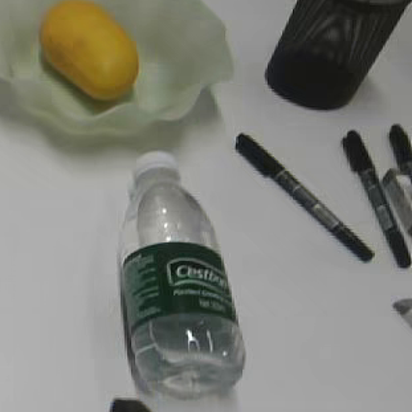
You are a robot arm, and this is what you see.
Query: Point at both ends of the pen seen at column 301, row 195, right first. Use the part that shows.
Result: column 370, row 258 and column 237, row 137
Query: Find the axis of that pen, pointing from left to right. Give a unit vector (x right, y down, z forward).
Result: [0.61, 0.66, -0.44]
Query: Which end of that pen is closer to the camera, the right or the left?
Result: the right end
